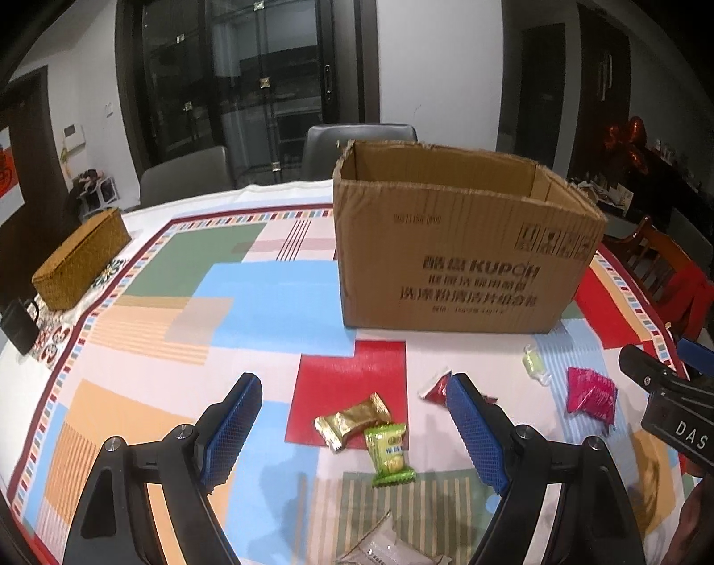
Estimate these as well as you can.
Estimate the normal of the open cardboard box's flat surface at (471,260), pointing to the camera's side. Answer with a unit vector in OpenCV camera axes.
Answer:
(-0.10, 0.67, -0.74)
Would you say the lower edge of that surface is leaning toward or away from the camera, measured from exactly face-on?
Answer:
away from the camera
